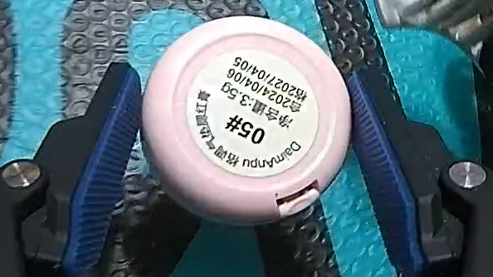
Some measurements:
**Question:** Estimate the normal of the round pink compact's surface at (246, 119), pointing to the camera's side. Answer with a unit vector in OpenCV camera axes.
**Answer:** (0.19, -0.23, -0.95)

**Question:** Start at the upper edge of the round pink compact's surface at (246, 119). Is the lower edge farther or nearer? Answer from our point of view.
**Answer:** nearer

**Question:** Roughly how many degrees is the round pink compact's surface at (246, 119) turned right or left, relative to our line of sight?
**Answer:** 11° right

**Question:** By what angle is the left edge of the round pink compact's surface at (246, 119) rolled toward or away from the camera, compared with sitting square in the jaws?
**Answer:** 9° toward

